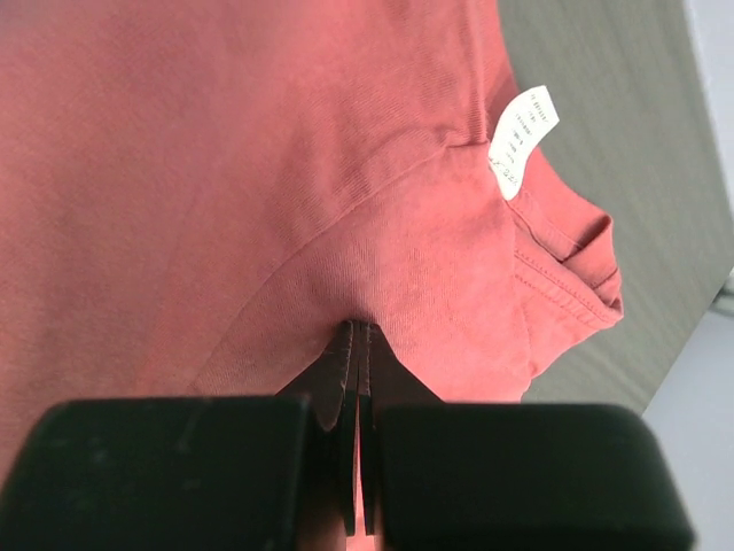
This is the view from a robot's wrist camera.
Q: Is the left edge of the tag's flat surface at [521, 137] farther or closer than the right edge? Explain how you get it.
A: Normal (right, down, forward): x=0.58, y=0.28, z=-0.77
Result: closer
